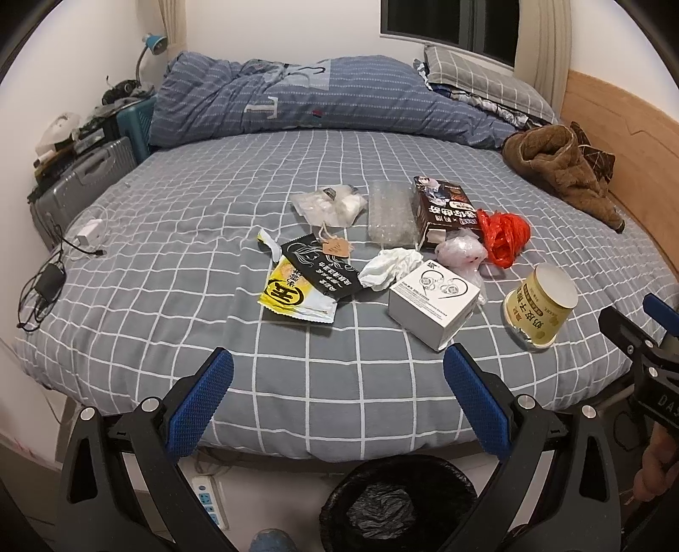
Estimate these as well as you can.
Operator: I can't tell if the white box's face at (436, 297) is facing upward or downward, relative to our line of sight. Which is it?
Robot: Up.
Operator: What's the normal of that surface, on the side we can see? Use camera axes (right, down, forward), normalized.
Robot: [-0.08, -0.75, -0.66]
